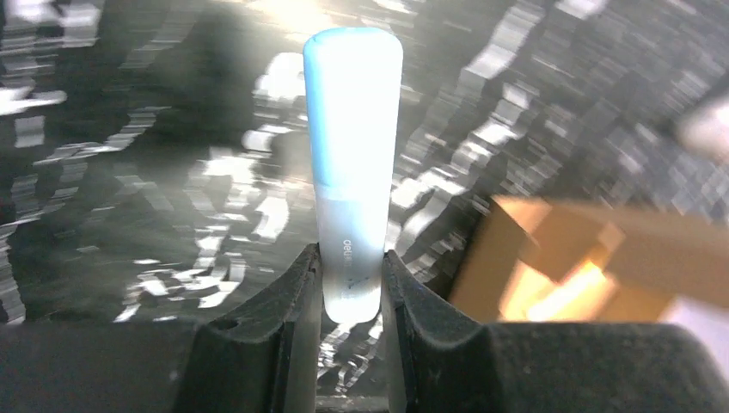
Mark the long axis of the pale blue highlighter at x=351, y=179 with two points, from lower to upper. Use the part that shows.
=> x=348, y=323 and x=353, y=27
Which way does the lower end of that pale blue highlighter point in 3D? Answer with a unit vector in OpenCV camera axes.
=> (-0.04, 0.77, 0.64)
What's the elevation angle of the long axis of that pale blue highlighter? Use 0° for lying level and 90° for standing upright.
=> 8°
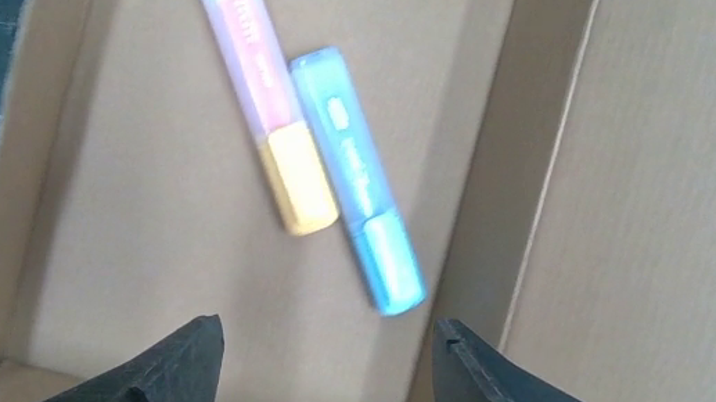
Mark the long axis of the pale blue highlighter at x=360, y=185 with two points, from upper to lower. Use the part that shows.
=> x=313, y=52 and x=406, y=311
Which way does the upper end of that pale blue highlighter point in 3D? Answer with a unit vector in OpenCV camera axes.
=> (-0.34, -0.94, -0.05)
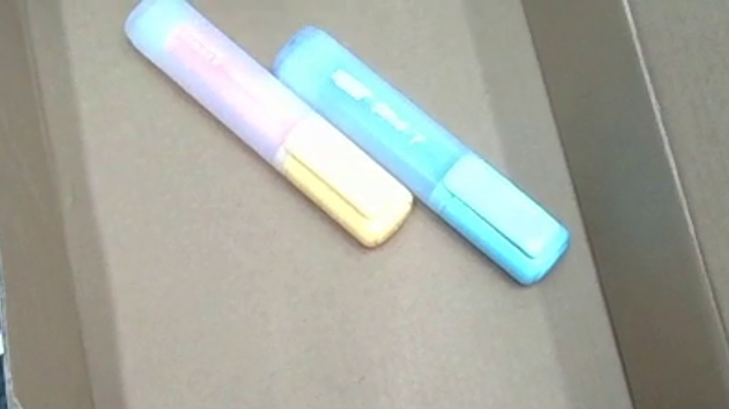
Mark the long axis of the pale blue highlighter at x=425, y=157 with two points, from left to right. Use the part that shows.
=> x=286, y=42 and x=554, y=264
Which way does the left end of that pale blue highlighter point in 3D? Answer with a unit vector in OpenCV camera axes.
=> (-0.74, -0.60, 0.30)
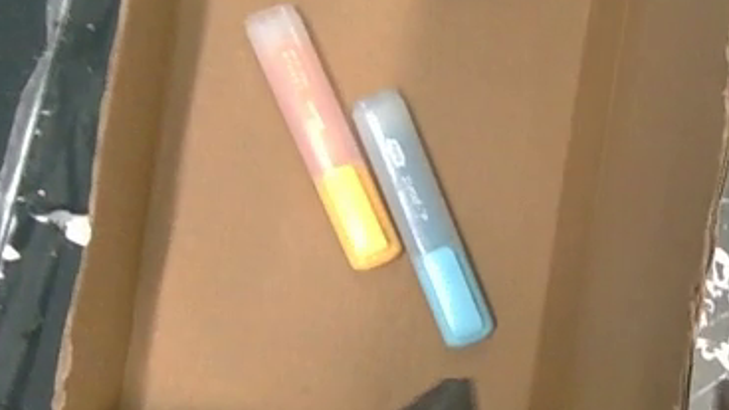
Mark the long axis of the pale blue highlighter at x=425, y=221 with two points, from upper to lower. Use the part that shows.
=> x=376, y=93 and x=472, y=343
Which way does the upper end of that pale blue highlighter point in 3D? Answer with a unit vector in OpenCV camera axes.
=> (-0.33, -0.93, 0.18)
